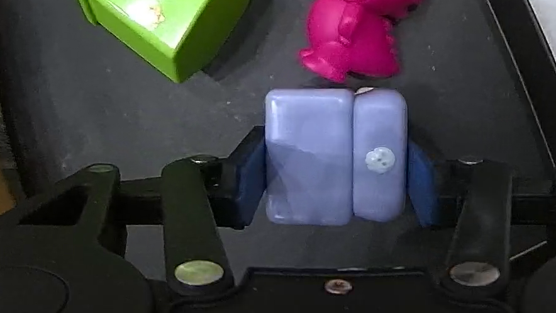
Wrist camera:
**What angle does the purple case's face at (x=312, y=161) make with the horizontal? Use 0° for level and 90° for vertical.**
4°

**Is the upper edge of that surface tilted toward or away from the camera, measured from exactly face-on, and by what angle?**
13° toward

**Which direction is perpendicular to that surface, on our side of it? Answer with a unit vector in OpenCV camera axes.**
x=-0.20, y=0.20, z=-0.96

